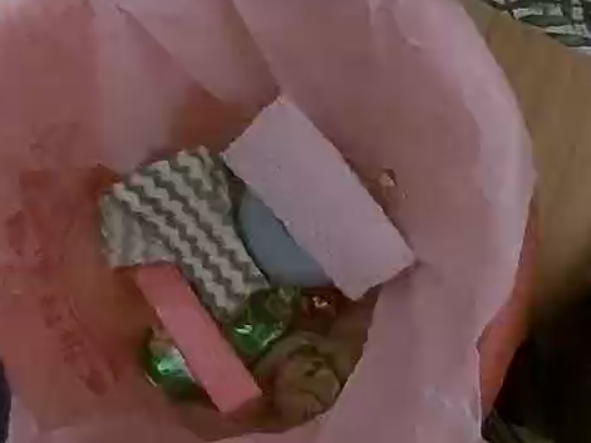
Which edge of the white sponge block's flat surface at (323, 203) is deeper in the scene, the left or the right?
The left edge
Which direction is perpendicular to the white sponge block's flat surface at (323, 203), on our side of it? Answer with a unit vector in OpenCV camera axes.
[-0.49, 0.38, -0.78]
